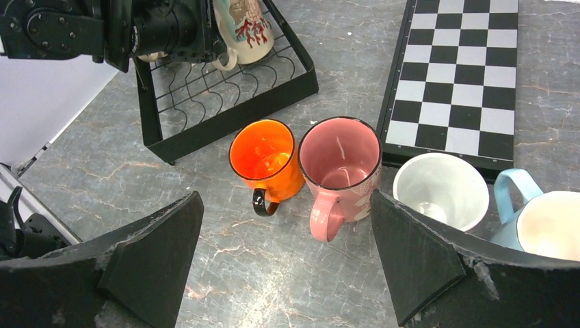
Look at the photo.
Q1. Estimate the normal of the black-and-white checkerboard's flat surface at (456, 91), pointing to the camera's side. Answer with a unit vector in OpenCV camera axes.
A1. x=-0.24, y=-0.46, z=-0.86

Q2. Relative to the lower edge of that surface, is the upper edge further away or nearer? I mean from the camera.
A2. Further away.

